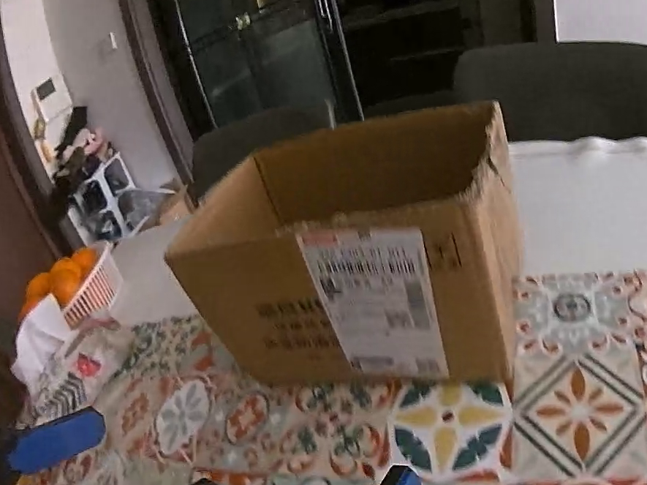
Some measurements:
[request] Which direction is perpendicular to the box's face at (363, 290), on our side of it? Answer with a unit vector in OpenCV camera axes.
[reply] [-0.35, 0.62, -0.71]
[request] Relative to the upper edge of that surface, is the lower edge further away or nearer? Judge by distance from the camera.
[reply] Further away.
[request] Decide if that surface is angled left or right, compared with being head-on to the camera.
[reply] Left.
